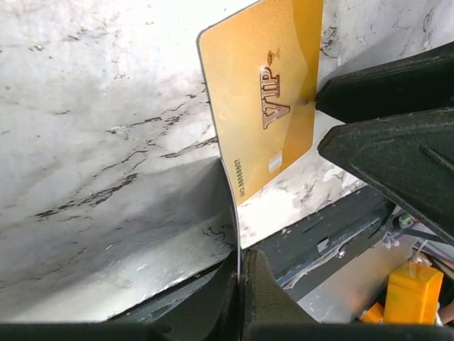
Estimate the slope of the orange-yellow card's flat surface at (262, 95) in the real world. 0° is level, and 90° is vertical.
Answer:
0°
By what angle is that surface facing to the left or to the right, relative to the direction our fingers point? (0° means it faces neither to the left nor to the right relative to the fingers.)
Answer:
to the right by 43°
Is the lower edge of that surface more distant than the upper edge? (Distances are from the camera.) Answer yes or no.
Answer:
yes
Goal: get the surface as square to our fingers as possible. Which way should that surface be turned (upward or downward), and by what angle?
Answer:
turn it upward by 2°
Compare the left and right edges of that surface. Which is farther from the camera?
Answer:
the right edge
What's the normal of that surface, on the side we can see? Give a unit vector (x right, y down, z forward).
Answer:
x=0.64, y=0.52, z=-0.56
